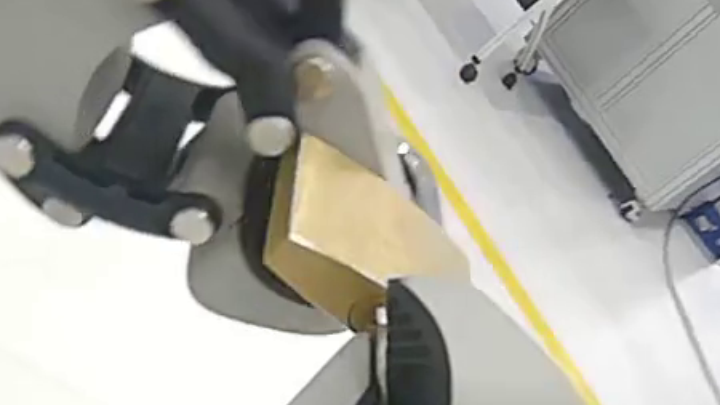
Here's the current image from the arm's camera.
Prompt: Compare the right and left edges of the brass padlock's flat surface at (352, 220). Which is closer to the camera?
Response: the left edge

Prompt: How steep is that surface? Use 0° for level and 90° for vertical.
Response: 13 degrees

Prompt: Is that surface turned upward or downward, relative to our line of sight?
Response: upward

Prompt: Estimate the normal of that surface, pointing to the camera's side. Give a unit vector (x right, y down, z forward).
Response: [0.50, -0.49, -0.71]

